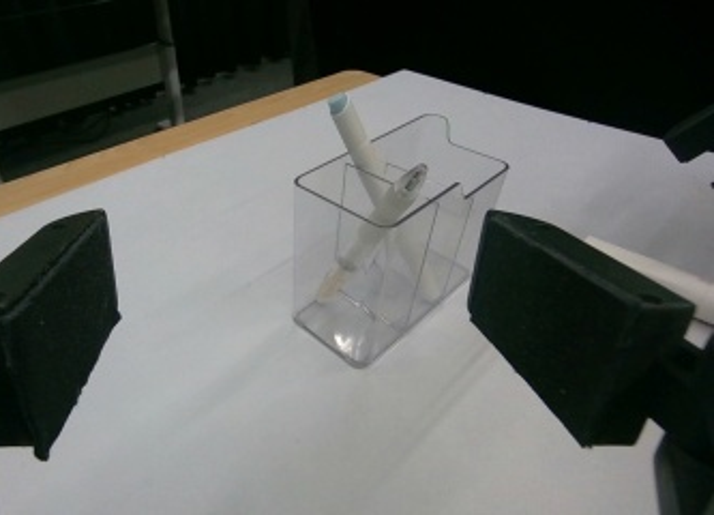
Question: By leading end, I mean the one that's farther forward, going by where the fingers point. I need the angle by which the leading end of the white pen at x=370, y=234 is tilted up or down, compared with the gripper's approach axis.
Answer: Down by 51 deg

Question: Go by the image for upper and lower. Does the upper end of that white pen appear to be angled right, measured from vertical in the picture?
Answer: Yes

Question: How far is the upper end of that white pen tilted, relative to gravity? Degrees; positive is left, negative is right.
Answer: -21

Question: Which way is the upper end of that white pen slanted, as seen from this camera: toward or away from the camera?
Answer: Toward

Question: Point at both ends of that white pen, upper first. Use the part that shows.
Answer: x=425, y=165 and x=319, y=300

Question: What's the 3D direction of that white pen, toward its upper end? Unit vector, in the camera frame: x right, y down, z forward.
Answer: [0.42, -0.53, -0.74]

